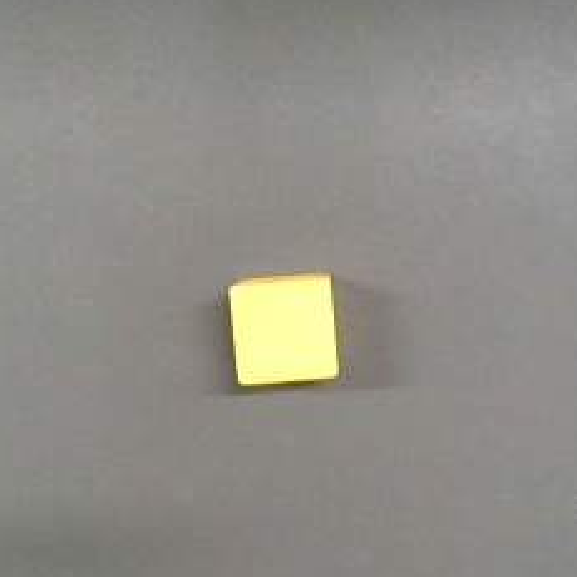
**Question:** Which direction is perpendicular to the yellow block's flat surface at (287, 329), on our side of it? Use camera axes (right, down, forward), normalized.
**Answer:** x=0.07, y=0.05, z=-1.00

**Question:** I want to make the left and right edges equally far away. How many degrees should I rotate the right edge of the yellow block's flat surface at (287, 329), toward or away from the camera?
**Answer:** turn it toward the camera by 4°

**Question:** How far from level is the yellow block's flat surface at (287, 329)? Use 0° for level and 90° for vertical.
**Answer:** 5°

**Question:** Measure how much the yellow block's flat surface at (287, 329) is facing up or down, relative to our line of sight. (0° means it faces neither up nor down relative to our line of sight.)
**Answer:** down by 5°

